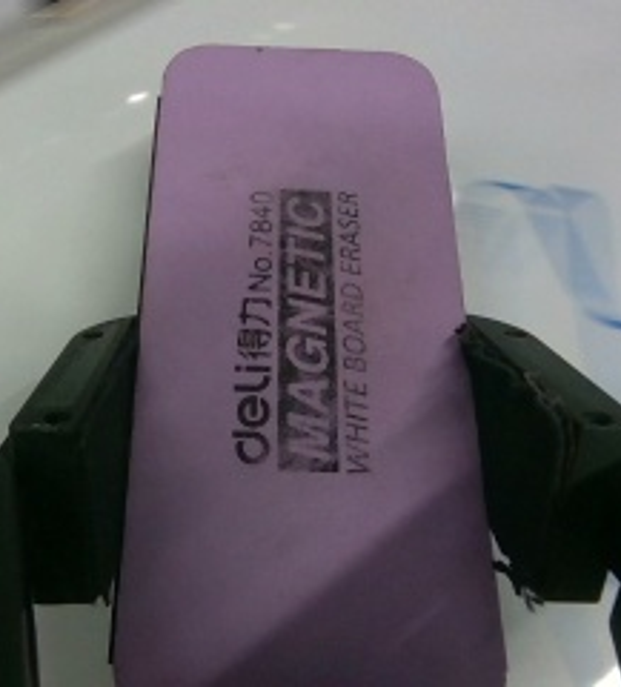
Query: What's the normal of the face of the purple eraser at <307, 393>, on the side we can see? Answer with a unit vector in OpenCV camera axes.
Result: x=0.16, y=-0.32, z=-0.93
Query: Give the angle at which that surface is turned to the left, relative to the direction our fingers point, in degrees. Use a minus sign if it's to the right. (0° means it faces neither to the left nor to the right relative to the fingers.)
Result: -4
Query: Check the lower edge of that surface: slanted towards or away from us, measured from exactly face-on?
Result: Towards us
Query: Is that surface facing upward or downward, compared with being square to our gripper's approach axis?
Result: Upward
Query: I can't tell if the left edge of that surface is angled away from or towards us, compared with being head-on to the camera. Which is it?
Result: Towards us
